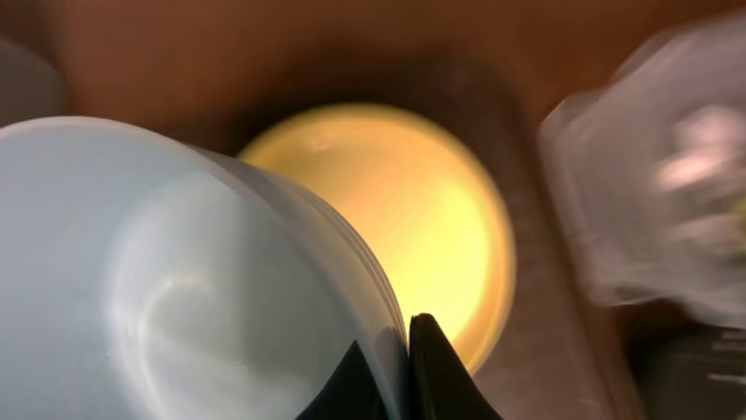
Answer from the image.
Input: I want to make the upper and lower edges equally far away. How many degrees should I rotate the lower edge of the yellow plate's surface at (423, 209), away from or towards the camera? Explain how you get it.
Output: Normal (right, down, forward): (-0.03, -0.06, -1.00)
Result: turn it 4° away from the camera
